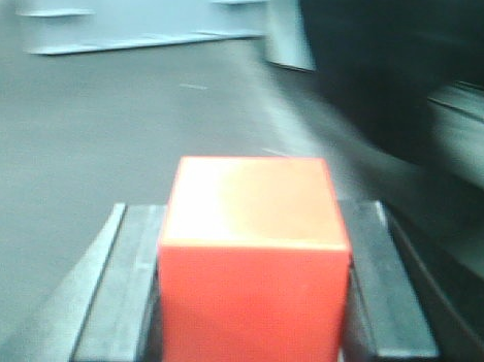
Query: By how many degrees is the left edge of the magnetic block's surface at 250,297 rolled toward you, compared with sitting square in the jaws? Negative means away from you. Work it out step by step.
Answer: Normal (right, down, forward): [-0.01, 0.47, -0.88]
Line between the fingertips: [1.00, 0.02, 0.01]
Result: -1
